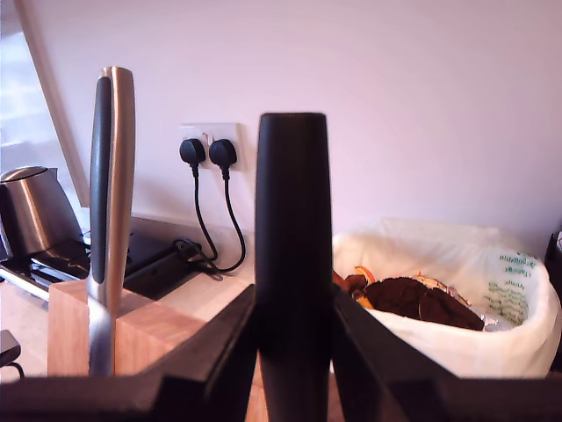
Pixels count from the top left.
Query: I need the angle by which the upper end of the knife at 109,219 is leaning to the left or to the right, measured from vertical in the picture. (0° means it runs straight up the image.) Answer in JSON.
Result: {"direction": "right", "degrees": 3}
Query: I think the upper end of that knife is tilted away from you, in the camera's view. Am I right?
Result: No
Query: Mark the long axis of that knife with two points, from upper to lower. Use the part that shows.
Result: 116,66 and 102,375
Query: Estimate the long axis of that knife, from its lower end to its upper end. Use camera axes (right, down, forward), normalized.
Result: x=0.11, y=-0.98, z=-0.15
